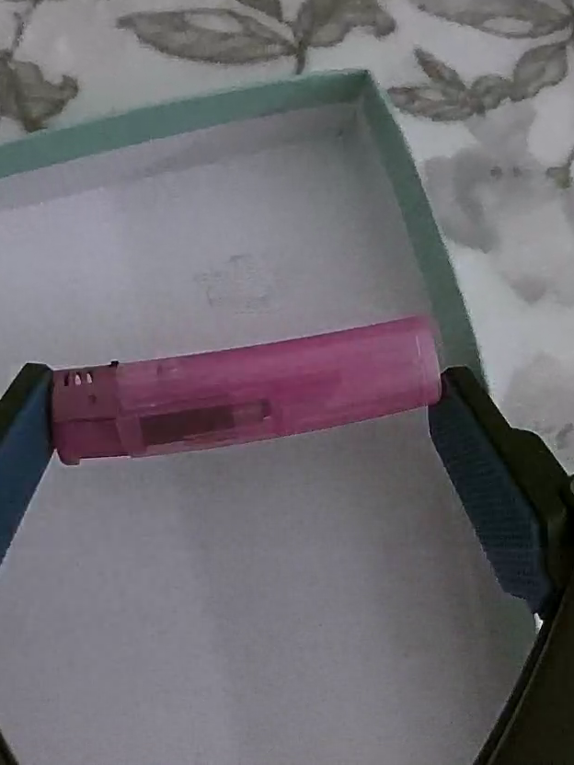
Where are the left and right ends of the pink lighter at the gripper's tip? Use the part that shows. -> [49, 425] and [438, 352]
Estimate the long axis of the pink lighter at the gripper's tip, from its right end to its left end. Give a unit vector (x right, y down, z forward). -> [-0.97, 0.20, -0.15]
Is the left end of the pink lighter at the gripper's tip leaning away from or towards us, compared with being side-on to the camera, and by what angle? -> 5 degrees towards
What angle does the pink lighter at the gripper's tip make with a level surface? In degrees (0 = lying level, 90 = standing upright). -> 6 degrees
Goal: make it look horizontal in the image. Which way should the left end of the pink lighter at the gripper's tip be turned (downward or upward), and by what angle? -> turn it 11 degrees up
